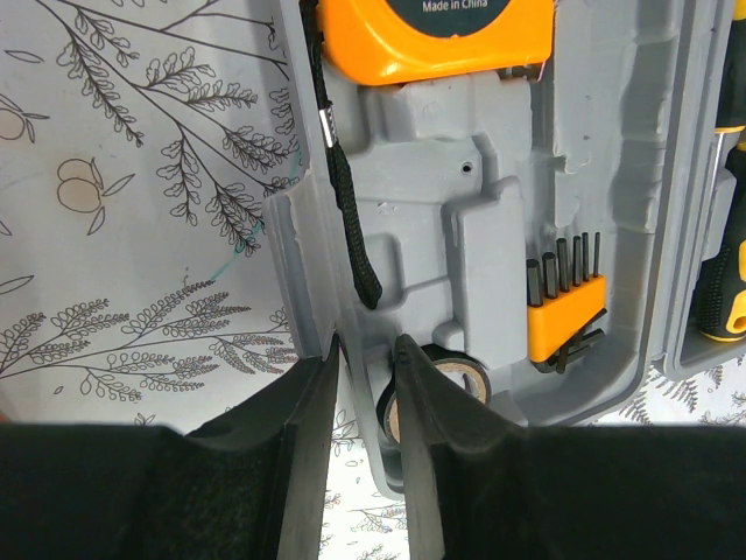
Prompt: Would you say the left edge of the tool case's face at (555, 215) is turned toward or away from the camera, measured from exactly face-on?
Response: Toward

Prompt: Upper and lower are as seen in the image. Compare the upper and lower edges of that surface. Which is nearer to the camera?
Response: Upper

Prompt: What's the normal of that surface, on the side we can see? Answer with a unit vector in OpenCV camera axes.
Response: [0.44, 0.32, -0.84]

